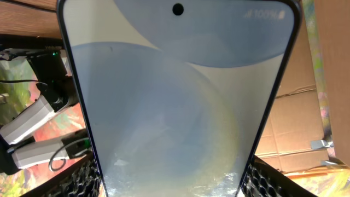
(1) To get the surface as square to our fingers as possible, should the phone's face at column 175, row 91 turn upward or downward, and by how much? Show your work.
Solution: Normal (right, down, forward): (-0.01, 0.45, -0.89)
Fingers: (0.01, -0.44, 0.90)
Result: Turn it 1° upward
